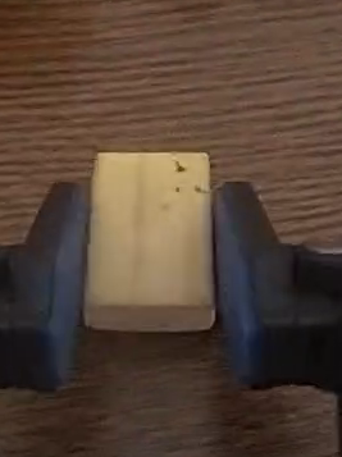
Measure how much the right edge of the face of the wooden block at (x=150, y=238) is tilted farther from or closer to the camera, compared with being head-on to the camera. Closer to the camera by 2 deg.
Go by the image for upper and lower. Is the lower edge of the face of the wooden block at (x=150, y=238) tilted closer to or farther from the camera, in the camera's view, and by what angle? Closer to the camera by 34 deg.
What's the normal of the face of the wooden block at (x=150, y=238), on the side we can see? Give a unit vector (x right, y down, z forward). [-0.02, -0.57, -0.82]
